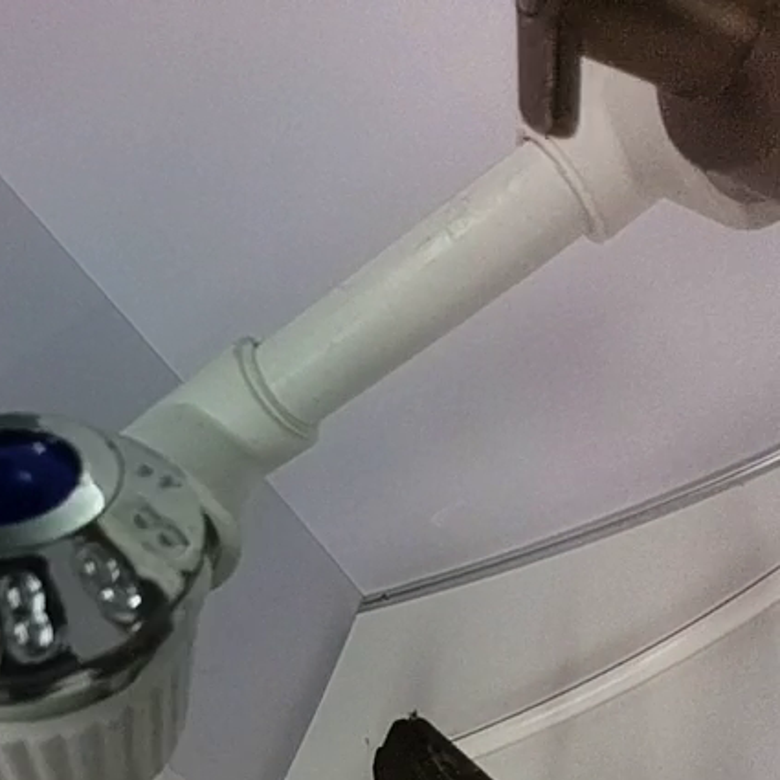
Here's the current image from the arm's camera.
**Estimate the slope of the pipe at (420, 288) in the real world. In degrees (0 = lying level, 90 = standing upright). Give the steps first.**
Ends: right (565, 176); left (274, 399)
Axis, left to right (right, down, forward): (0.80, -0.57, -0.18)
Up: (-0.58, -0.76, -0.29)
Result: 1 degree

